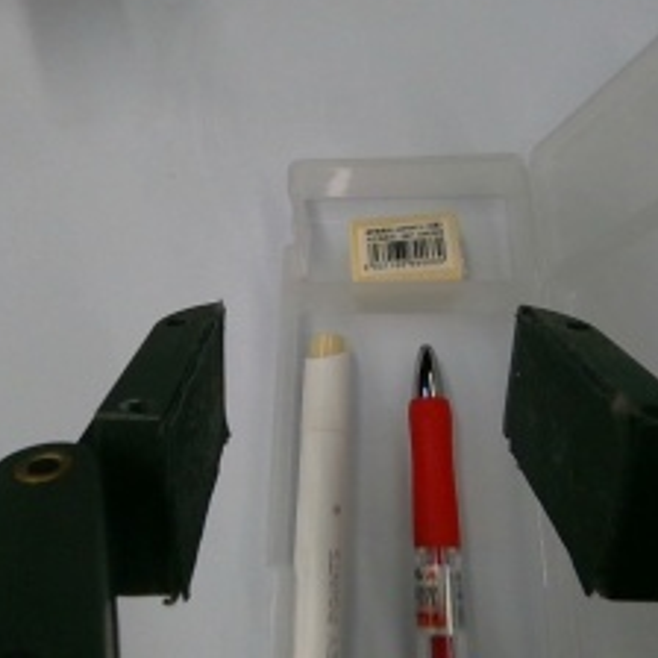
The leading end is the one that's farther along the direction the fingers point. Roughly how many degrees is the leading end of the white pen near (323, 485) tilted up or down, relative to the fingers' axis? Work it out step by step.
Ends: upper (326, 333); lower (319, 657)
Axis, lower to upper (right, down, forward): [0.02, -0.95, 0.32]
Fingers: [-0.04, -0.34, 0.94]
Result: 52 degrees up
